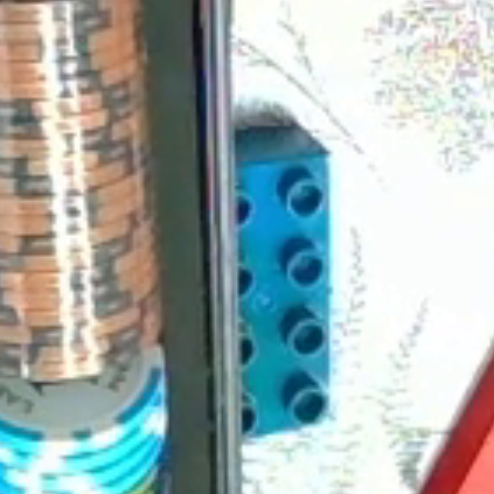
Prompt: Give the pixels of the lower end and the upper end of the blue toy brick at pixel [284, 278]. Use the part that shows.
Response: [288, 436] and [281, 127]

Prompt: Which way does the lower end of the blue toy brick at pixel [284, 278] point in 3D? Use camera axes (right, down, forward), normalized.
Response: [0.02, 0.91, 0.41]

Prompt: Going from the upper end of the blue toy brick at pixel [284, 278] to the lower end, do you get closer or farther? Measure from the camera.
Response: farther

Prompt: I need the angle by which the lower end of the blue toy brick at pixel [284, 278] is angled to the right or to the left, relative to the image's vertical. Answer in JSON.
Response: {"direction": "right", "degrees": 1}

